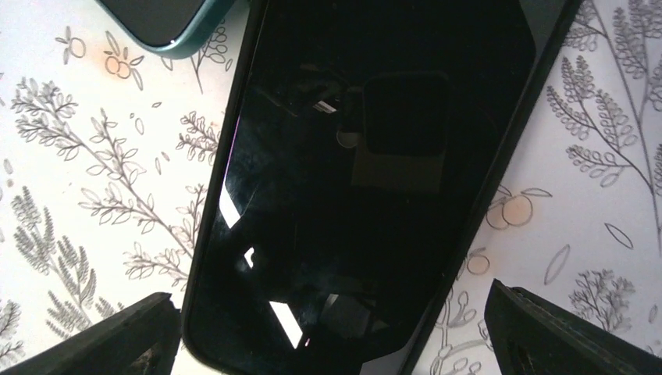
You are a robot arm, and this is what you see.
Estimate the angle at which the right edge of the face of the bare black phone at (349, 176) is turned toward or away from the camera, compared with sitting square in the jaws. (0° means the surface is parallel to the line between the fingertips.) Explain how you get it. Normal (right, down, forward): [-0.13, 0.21, -0.97]
Line between the fingertips: [1.00, -0.01, -0.04]
Result: Toward the camera by 6 deg
